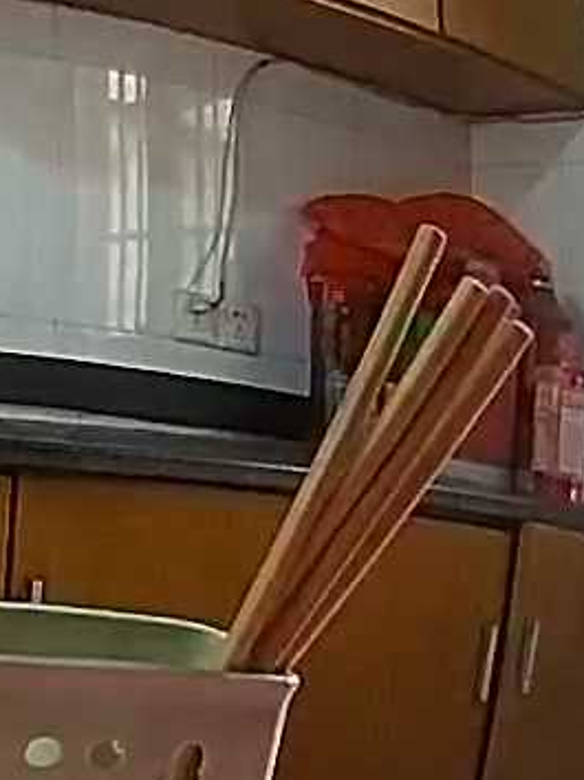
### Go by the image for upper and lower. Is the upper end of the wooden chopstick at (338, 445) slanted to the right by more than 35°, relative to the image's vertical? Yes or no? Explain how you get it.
Ends: upper (436, 225); lower (228, 663)
Result: No.

